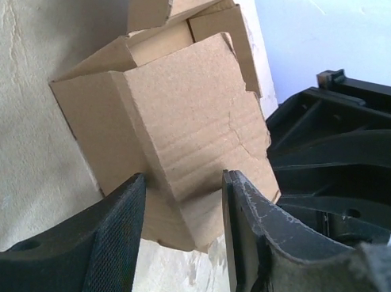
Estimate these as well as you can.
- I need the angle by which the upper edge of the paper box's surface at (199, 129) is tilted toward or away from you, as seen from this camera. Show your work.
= Normal (right, down, forward): (0.56, 0.13, -0.82)
Result: Toward by 6 degrees
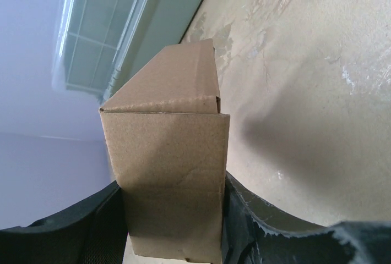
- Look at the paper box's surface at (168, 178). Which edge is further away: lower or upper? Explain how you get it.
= Normal (right, down, forward): (-0.08, 0.42, -0.90)
Result: Lower
